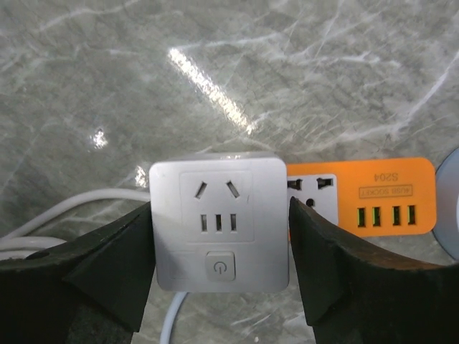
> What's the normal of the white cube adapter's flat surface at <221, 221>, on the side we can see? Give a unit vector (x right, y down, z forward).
(-0.07, 0.09, -0.99)
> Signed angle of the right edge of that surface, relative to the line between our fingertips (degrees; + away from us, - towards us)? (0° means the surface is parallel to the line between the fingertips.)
-2
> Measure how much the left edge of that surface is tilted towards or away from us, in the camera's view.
Away by 6°.
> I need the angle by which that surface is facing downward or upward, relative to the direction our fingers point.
Up by 45°.
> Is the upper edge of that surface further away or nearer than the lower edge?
Nearer.
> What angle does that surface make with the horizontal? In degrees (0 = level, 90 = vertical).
2°.
